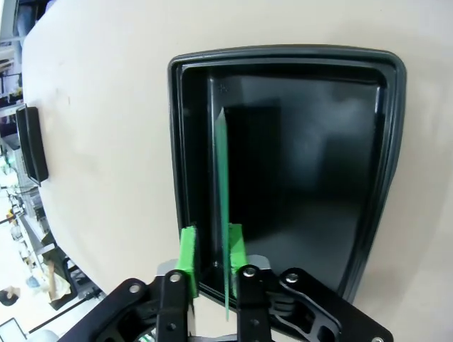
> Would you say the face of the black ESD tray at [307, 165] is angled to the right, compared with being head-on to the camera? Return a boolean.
False
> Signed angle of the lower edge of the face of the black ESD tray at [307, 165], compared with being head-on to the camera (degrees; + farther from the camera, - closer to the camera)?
14
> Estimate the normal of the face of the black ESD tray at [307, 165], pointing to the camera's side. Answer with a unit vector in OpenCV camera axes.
x=-0.59, y=0.26, z=-0.77
